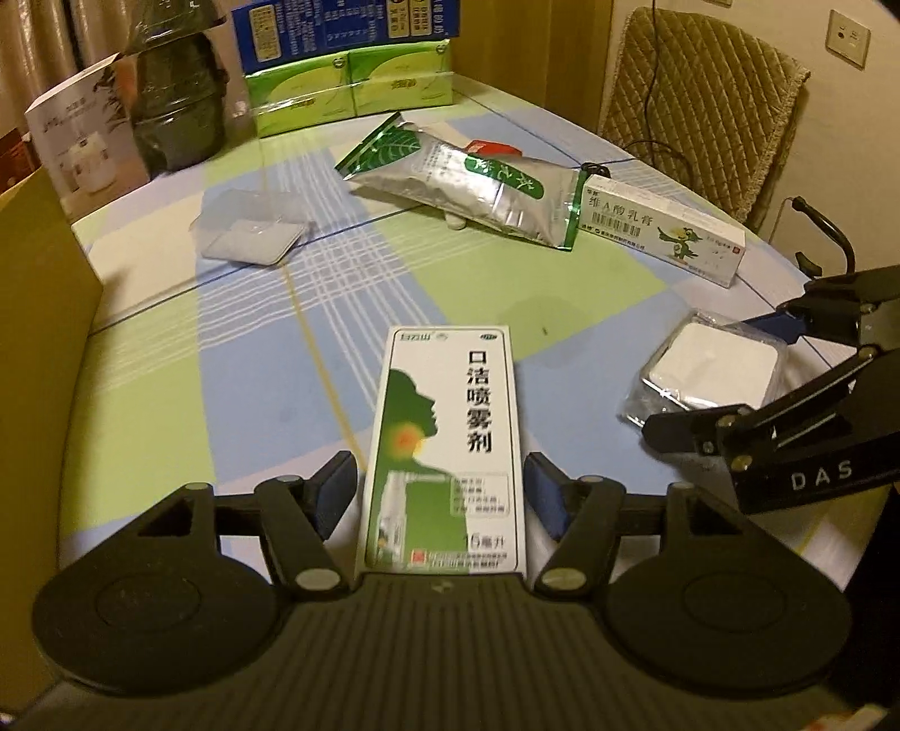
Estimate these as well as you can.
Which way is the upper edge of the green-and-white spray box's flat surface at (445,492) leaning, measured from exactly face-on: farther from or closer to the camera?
farther
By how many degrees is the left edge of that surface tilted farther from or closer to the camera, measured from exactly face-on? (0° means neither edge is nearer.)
4° farther
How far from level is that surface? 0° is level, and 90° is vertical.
6°
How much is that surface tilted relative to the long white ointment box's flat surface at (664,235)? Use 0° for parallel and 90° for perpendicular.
84°
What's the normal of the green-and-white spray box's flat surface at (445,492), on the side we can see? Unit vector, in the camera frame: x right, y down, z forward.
[-0.05, -0.54, -0.84]
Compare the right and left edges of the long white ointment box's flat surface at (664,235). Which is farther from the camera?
left
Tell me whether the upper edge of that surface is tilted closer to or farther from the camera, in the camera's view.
closer
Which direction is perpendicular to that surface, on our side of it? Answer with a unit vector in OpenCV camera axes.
[-0.54, 0.67, -0.52]
